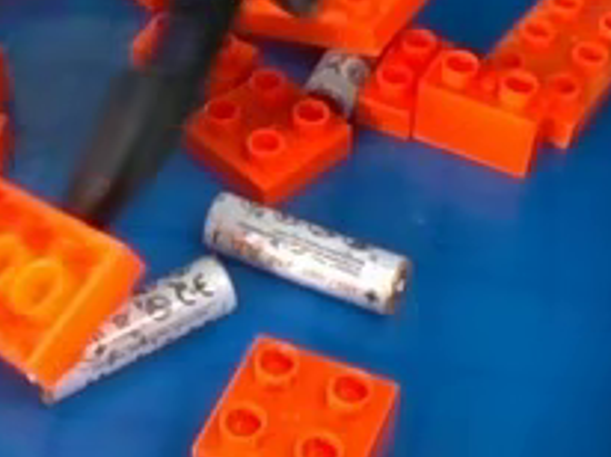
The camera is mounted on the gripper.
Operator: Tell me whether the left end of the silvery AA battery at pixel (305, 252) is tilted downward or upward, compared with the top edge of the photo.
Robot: Upward.
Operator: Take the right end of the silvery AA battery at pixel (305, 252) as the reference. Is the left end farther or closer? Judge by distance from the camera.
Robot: Farther.
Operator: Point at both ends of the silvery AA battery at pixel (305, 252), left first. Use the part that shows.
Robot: (207, 215) and (405, 290)
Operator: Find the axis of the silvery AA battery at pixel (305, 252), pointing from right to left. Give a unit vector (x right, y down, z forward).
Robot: (-0.91, -0.34, 0.25)
